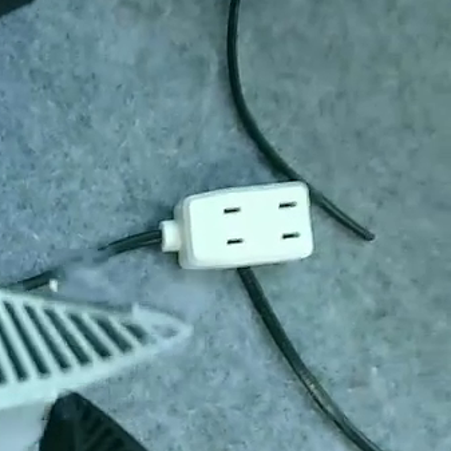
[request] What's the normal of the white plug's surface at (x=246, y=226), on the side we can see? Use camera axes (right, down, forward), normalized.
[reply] x=0.33, y=-0.16, z=-0.93
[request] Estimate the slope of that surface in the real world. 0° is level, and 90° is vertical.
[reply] 4°
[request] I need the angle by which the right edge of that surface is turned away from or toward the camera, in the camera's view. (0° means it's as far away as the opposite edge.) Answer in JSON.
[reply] {"direction": "away", "degrees": 21}
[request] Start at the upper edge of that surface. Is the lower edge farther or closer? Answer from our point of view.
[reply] Closer
